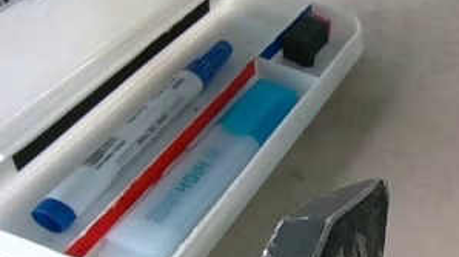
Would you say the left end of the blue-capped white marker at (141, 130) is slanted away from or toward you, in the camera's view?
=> Toward.
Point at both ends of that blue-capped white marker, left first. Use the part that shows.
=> (43, 226) and (228, 43)
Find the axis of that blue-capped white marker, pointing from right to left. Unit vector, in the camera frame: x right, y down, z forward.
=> [-0.52, 0.65, -0.56]
